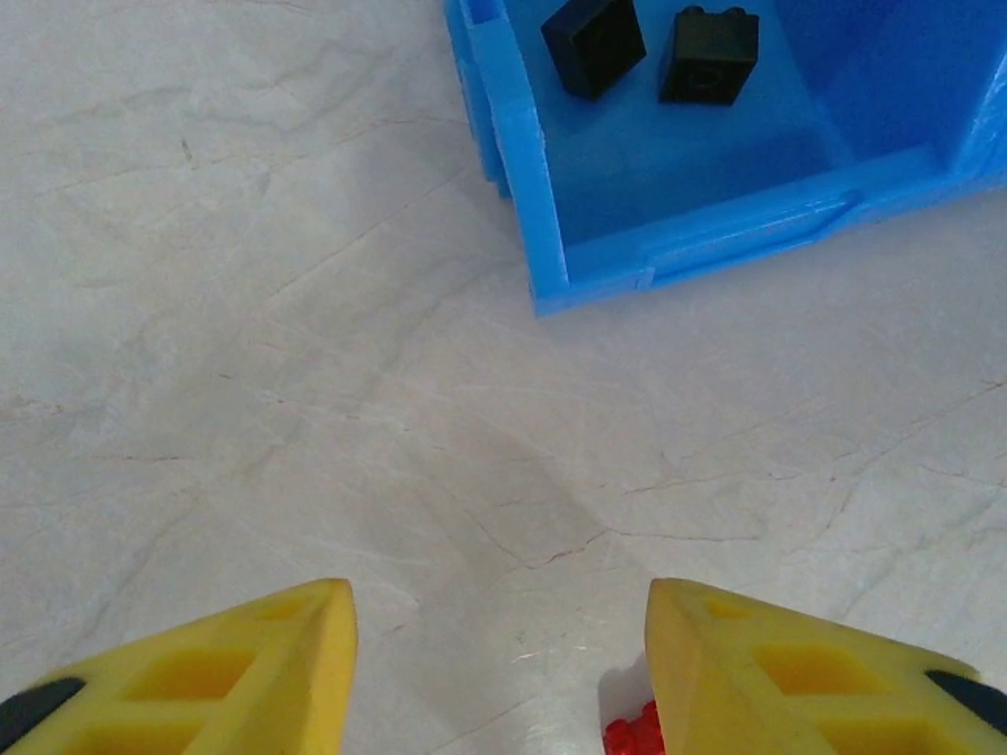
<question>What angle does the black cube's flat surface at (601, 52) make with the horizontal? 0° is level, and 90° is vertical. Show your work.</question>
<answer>Normal (right, down, forward): [0.53, 0.54, -0.66]
Up: [-0.05, -0.12, -0.99]
Result: 56 deg.</answer>
